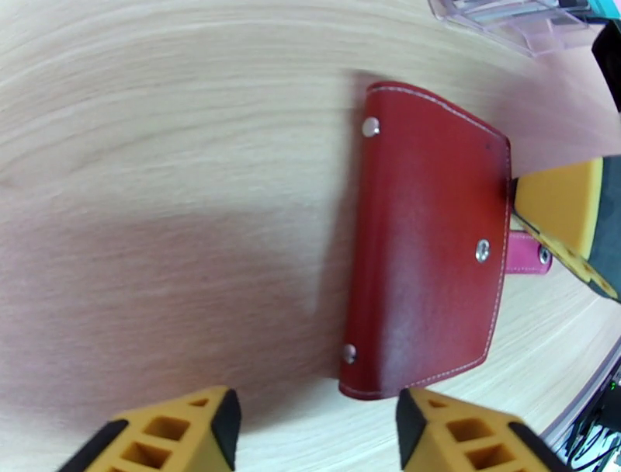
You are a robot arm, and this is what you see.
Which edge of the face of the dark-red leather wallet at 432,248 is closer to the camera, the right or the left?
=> left
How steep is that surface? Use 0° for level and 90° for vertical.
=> 1°
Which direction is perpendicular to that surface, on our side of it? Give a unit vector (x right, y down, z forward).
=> (0.33, 0.05, -0.94)
